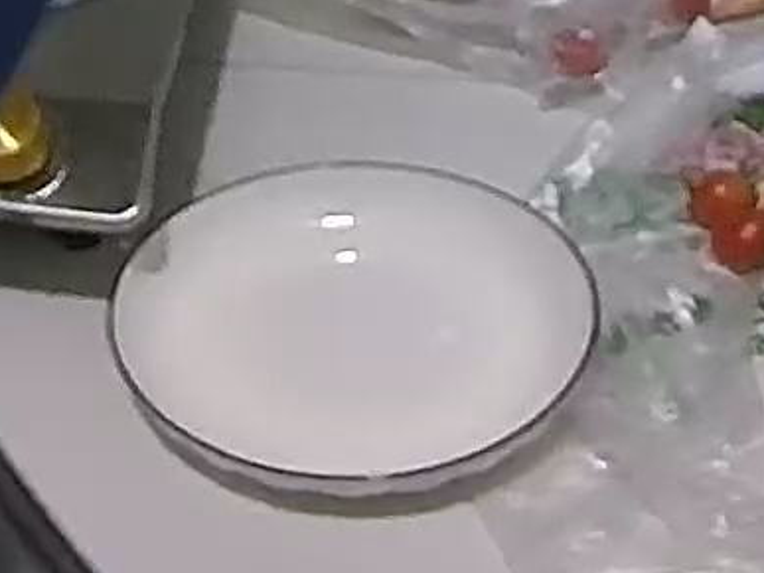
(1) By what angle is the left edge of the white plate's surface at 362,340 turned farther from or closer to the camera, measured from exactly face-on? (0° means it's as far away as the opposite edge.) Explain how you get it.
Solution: Normal (right, down, forward): x=-0.07, y=-0.70, z=-0.71
Result: 6 degrees farther.
